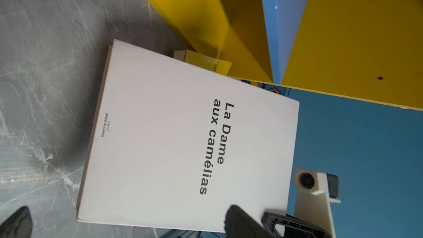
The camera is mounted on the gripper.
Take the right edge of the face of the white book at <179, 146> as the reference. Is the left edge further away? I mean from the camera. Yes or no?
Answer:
No
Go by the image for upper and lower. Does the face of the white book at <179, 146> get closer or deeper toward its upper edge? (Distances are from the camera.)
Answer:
Closer
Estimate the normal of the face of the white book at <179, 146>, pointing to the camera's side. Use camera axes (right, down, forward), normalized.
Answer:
[0.68, 0.08, -0.73]
